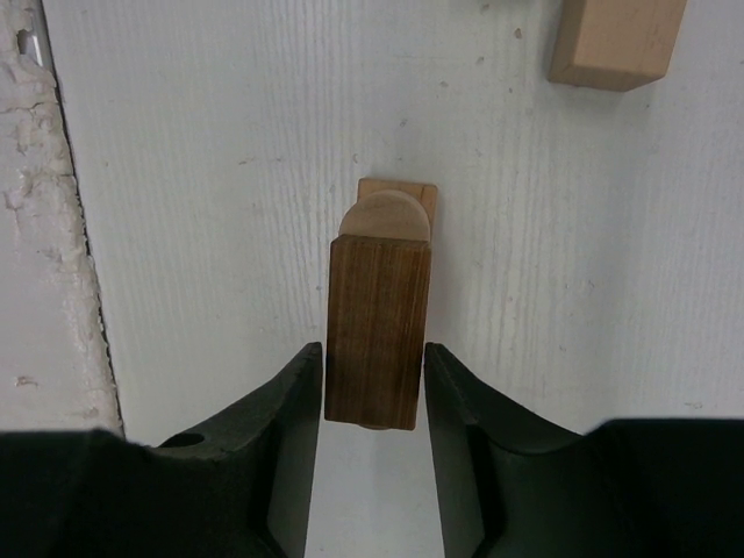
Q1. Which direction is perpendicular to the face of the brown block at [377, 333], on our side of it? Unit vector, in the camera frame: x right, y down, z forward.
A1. (-0.10, 0.18, -0.98)

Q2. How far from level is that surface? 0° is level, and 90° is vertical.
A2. 3 deg

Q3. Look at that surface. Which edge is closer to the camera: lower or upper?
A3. Upper

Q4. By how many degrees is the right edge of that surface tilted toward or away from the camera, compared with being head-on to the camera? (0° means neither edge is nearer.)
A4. 5 deg toward

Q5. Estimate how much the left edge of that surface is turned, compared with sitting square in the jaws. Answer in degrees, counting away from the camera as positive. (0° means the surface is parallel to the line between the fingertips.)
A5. 4

